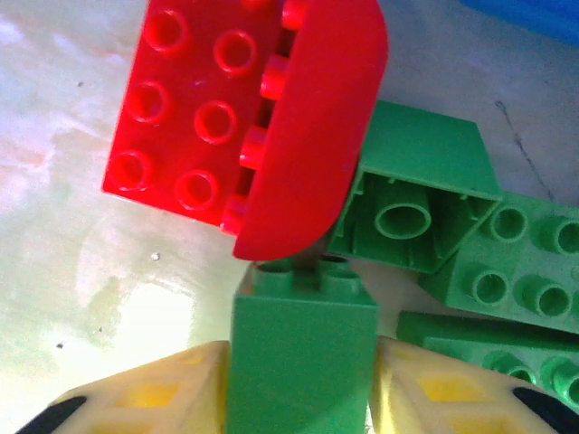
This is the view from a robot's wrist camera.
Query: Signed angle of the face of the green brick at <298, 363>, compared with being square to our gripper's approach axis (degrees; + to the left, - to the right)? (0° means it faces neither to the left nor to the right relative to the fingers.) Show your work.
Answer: Normal (right, down, forward): x=-0.02, y=0.09, z=-1.00
Fingers: x=0.01, y=-0.42, z=0.91
Result: 0
